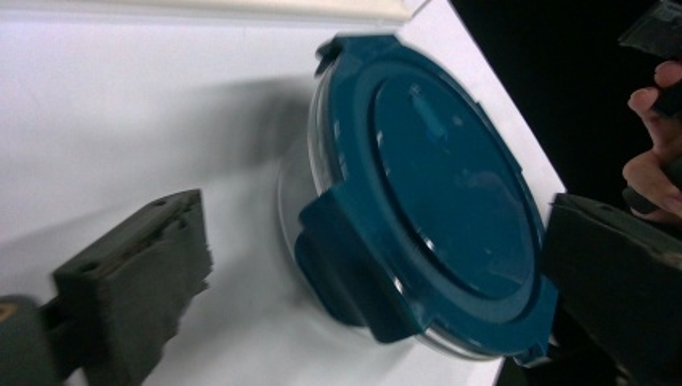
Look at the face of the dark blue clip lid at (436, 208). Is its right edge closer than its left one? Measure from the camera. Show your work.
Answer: Normal (right, down, forward): x=0.60, y=-0.40, z=-0.70
Result: no
